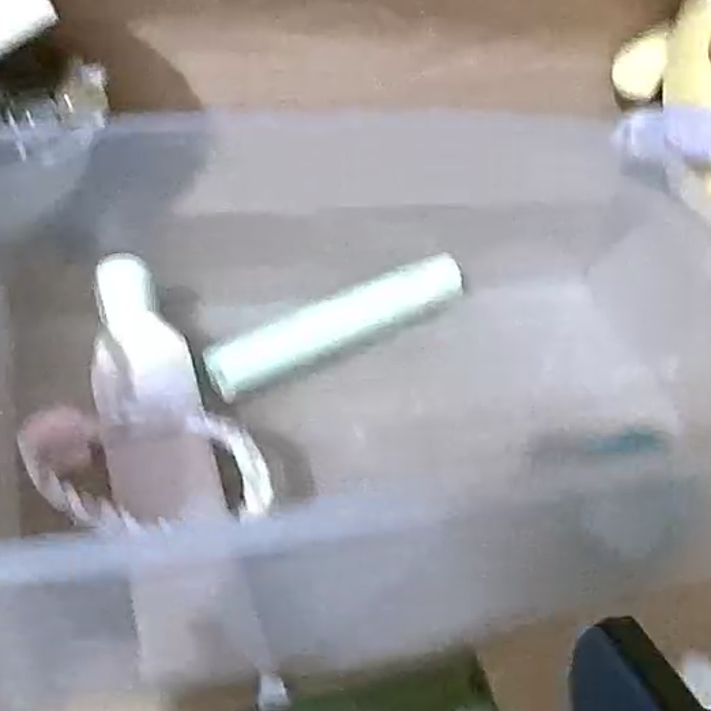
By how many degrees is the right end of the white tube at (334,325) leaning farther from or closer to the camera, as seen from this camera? farther by 36°
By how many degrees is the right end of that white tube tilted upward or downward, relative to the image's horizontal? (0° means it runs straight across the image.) up by 23°
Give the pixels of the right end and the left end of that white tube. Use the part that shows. (461,271) and (208,379)
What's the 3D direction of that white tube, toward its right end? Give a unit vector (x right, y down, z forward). x=0.75, y=-0.34, z=0.57
